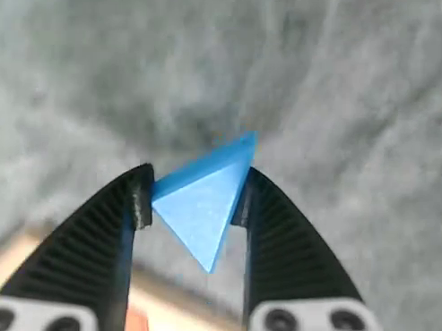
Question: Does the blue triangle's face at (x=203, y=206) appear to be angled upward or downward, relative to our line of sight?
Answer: down

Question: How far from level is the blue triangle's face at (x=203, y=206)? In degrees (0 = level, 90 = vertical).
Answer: 25°

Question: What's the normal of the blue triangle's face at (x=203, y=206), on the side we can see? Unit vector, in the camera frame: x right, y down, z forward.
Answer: (0.01, 0.28, -0.96)

